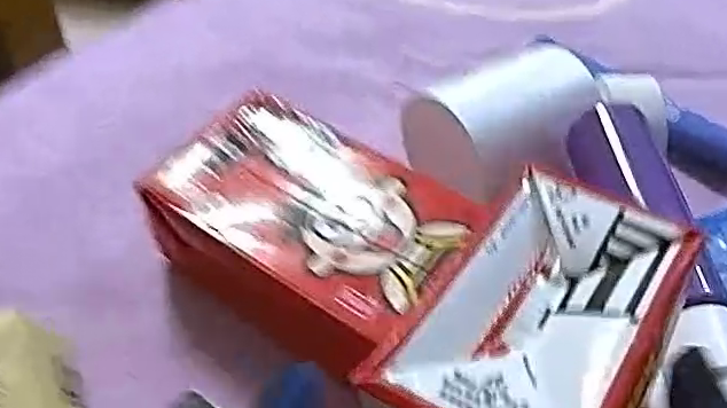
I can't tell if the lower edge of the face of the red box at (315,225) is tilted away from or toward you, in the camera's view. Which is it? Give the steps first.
Normal (right, down, forward): [-0.02, -0.67, -0.74]
Result: toward
